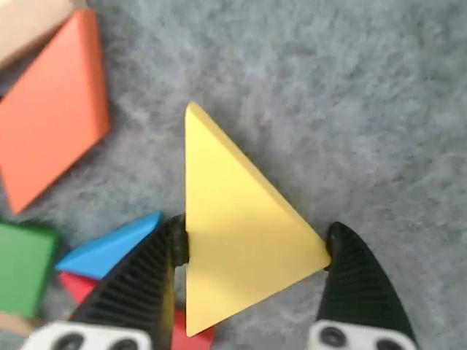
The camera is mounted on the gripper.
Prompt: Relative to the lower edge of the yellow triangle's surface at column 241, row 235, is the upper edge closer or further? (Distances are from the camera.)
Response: Closer

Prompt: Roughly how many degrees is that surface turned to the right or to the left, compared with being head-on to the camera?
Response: 7° to the left

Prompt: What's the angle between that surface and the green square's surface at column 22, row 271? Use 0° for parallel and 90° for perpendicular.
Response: 17°

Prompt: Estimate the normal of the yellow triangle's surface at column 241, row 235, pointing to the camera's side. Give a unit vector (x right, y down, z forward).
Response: (-0.13, 0.43, -0.89)

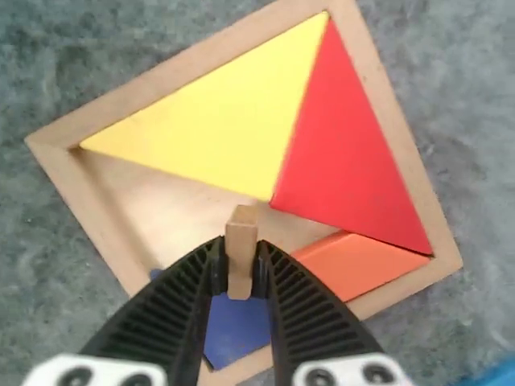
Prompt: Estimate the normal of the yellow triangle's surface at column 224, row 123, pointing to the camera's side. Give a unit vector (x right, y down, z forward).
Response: (0.08, 0.19, -0.98)

